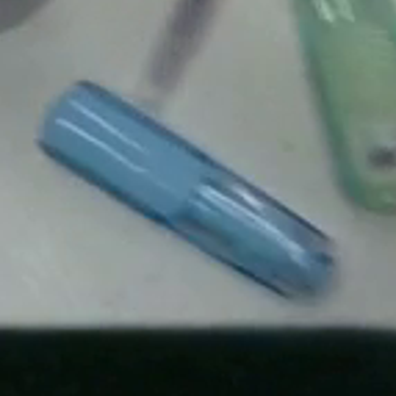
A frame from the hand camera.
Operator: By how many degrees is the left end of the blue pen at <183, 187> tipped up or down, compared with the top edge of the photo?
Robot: 34 degrees up
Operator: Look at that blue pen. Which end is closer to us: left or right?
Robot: Right
